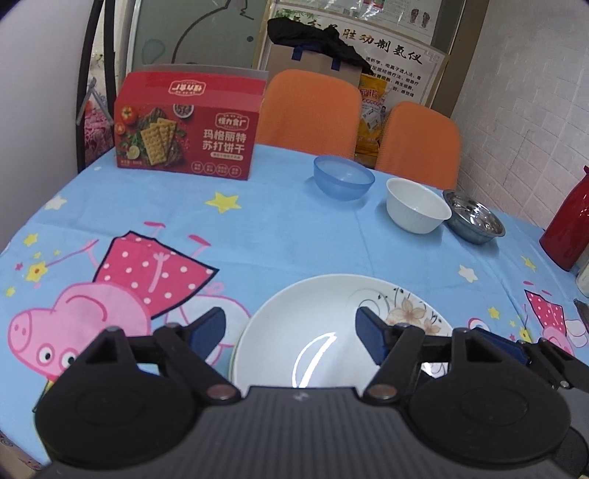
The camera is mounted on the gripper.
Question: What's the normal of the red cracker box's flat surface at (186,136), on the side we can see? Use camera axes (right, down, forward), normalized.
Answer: (0.05, 0.62, -0.79)

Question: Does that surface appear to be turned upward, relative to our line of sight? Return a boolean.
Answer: false

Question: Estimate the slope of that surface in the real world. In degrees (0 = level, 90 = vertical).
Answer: 88 degrees

